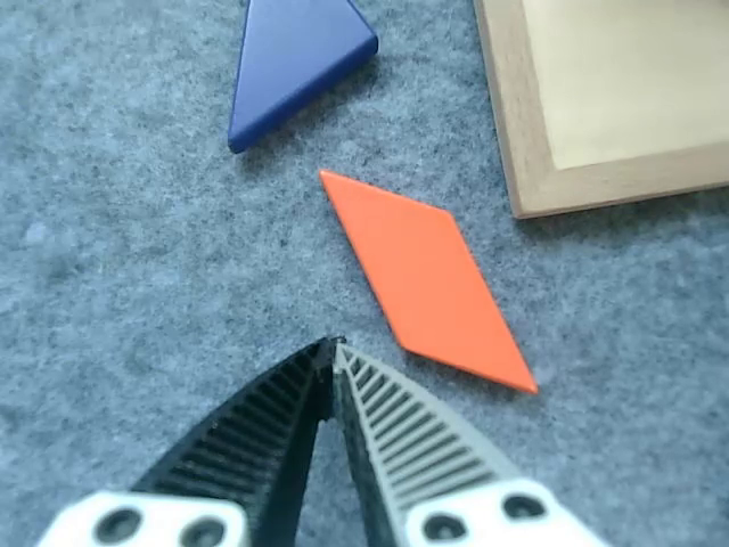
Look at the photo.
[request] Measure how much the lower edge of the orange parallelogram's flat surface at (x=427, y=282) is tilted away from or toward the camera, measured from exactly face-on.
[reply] 2 degrees toward
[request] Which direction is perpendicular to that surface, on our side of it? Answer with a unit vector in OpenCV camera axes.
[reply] (-0.03, -0.05, -1.00)
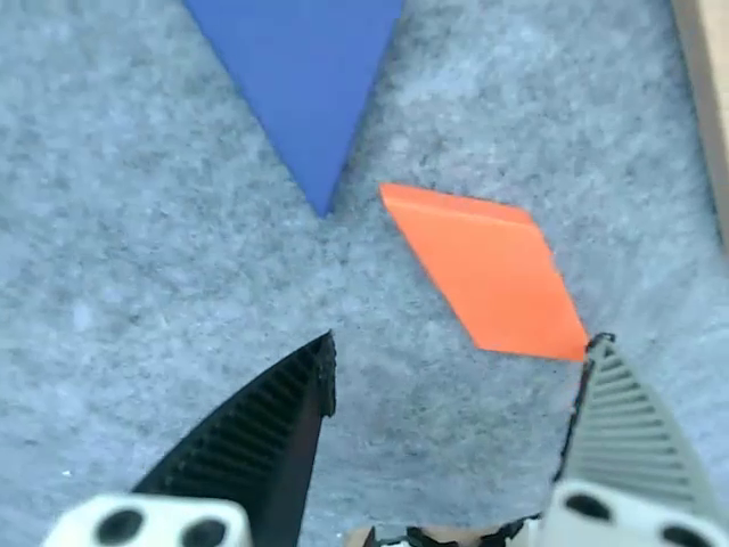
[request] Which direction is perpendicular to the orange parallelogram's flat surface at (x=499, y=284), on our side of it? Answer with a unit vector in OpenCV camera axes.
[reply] (0.05, 0.56, -0.83)
